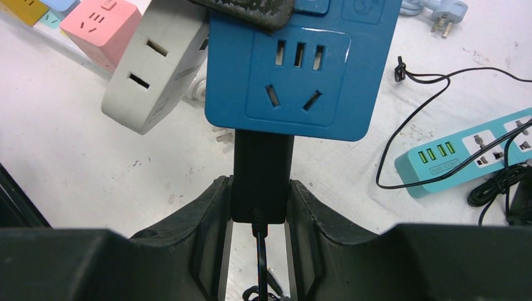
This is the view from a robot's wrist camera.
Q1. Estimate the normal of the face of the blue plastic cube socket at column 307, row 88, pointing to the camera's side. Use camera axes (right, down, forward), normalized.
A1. x=0.00, y=0.36, z=-0.93

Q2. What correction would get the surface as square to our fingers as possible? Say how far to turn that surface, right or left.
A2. turn it right by 1°

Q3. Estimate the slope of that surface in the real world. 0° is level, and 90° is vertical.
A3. 40°

